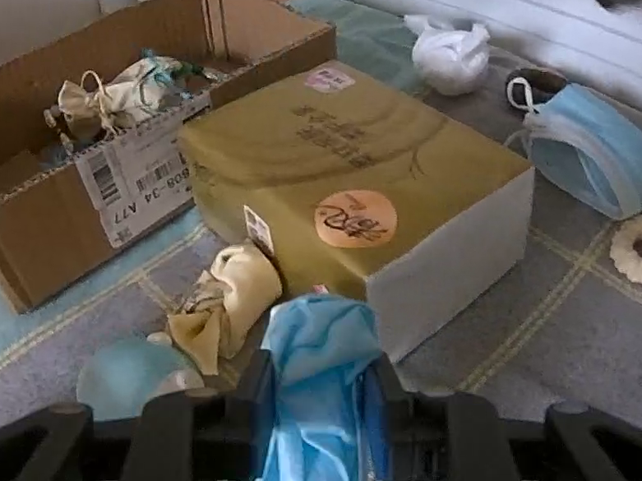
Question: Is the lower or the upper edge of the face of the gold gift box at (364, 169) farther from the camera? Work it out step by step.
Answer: Normal (right, down, forward): (-0.08, -0.71, -0.70)
Result: upper

